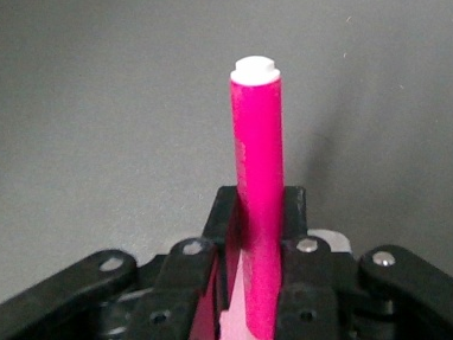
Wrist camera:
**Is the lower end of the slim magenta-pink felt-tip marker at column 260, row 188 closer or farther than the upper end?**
Farther.

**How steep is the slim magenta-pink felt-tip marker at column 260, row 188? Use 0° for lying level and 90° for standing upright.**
10 deg.

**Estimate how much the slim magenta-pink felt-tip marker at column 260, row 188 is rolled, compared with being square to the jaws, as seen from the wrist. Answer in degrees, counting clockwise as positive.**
0

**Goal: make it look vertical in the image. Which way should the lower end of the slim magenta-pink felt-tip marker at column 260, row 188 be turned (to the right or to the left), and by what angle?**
Turn it left by 2 deg.

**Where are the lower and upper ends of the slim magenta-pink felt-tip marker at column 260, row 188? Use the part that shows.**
column 265, row 339 and column 256, row 57

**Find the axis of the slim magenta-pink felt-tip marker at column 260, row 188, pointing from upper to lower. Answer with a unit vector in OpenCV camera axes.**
x=0.06, y=0.90, z=0.43

